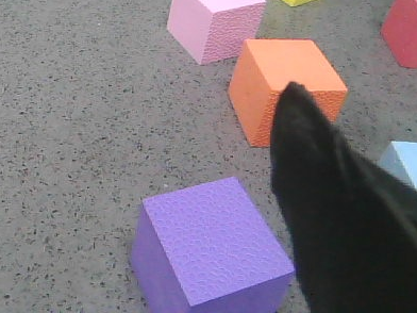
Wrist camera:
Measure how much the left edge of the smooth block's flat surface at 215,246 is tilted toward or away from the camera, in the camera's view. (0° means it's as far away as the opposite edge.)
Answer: toward by 15°
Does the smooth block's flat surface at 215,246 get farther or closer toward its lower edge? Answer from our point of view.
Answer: closer
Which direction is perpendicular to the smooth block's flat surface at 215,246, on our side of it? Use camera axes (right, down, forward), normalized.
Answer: [0.21, -0.66, -0.73]
